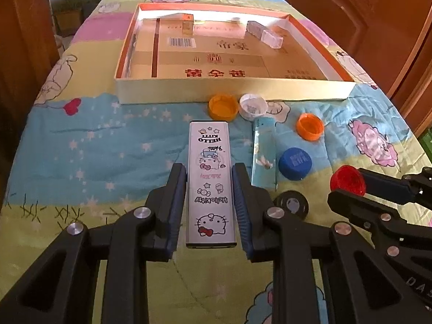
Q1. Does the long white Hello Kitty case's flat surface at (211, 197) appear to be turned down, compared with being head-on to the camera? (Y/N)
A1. N

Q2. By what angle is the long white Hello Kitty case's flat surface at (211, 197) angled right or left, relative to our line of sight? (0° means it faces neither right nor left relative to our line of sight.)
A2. 0°

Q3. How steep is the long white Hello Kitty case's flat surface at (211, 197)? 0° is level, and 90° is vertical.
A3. 11°

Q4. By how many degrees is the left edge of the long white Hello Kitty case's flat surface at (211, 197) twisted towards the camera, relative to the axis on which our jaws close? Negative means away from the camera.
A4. -2

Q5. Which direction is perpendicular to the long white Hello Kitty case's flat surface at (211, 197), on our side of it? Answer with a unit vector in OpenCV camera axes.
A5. (0.01, -0.41, -0.91)

